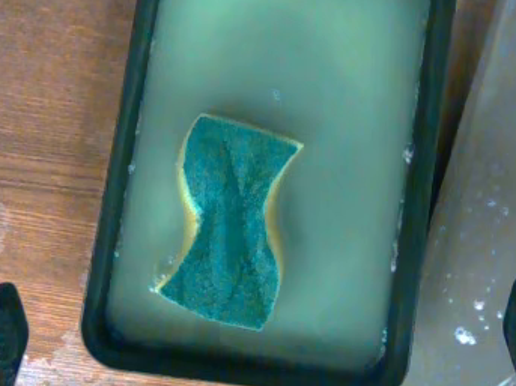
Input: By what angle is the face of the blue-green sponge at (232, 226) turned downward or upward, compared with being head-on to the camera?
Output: down by 4°
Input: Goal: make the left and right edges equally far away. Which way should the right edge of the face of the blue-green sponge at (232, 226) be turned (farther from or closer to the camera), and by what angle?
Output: turn it closer to the camera by 1°
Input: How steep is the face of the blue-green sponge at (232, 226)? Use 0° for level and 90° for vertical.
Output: 3°
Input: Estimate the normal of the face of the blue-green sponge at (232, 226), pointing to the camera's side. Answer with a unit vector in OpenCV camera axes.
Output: (0.08, 0.01, -1.00)
